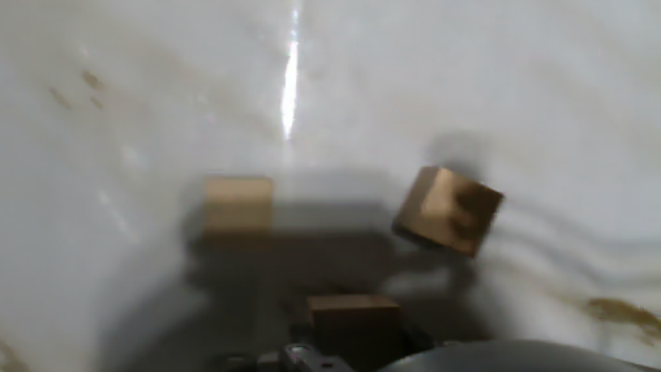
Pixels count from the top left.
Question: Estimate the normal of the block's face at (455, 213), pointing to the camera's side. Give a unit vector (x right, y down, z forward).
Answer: [0.10, 0.06, -0.99]

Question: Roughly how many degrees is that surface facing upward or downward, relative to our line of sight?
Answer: 6 degrees down

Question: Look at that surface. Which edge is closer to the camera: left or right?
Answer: Left

